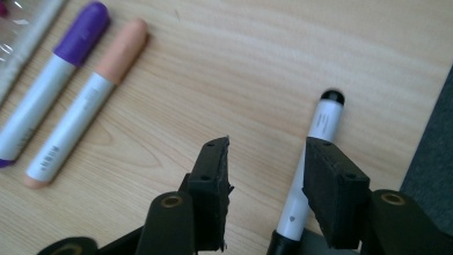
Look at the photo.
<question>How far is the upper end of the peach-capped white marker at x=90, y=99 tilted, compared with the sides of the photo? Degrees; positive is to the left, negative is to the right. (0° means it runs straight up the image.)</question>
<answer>-34</answer>
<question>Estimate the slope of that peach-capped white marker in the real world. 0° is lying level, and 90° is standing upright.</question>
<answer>1°</answer>
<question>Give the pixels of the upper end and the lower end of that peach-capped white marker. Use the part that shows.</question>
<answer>x=143, y=20 and x=30, y=187</answer>
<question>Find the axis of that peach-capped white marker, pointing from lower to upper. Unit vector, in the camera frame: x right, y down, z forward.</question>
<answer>[0.54, -0.84, 0.04]</answer>
